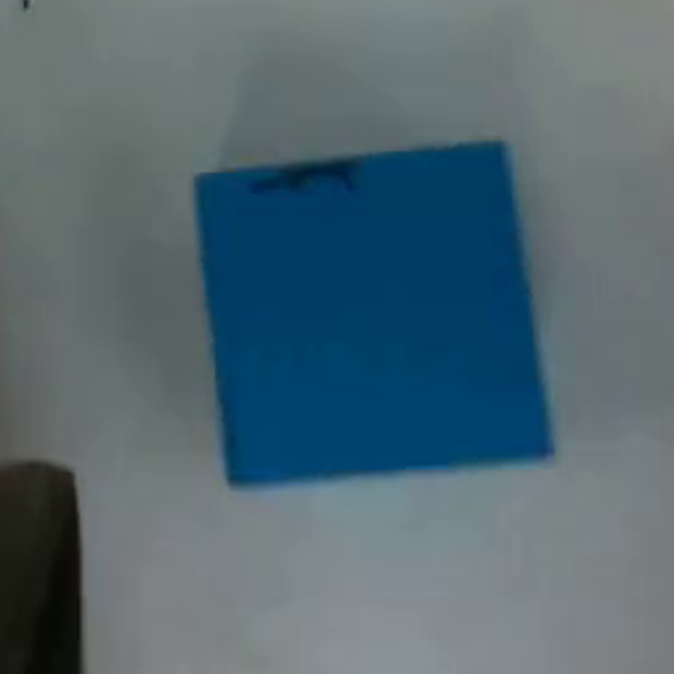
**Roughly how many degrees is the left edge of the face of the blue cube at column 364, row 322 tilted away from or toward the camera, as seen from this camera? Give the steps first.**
Normal (right, down, forward): x=0.03, y=-0.08, z=-1.00
Result: toward by 3 deg

